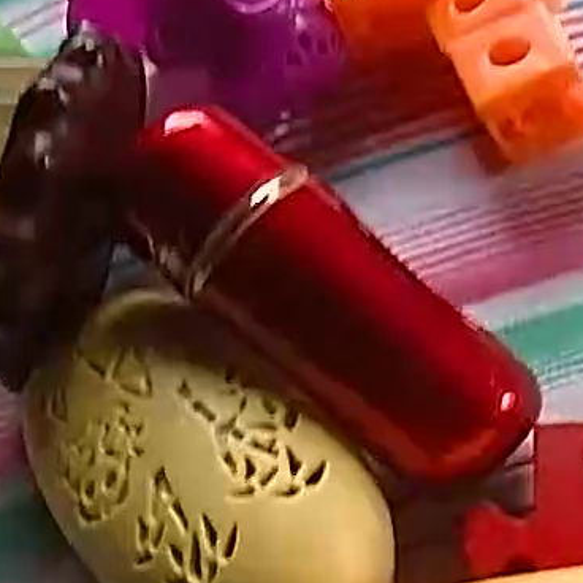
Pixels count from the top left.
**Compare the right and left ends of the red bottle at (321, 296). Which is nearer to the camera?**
Right

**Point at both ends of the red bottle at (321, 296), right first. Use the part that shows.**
(494, 468) and (143, 132)

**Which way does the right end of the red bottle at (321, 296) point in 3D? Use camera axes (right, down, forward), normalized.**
[0.69, 0.68, -0.23]

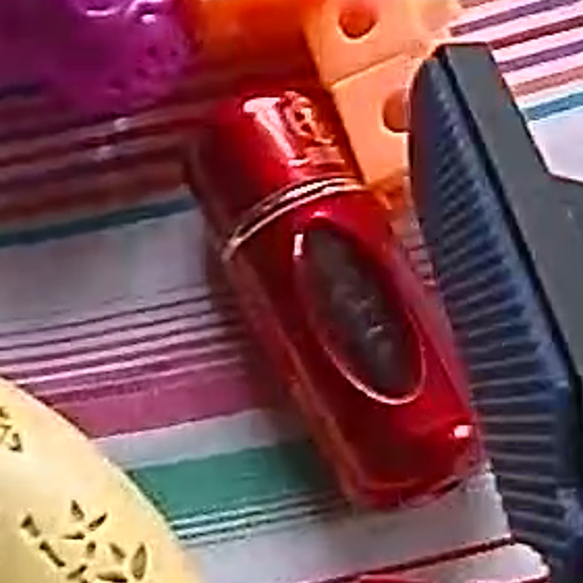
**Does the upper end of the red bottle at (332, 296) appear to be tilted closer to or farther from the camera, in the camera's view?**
Farther

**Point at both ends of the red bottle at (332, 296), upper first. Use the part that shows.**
(243, 93) and (421, 496)

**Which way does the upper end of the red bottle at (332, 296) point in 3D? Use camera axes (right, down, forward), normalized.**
[-0.37, -0.88, 0.32]

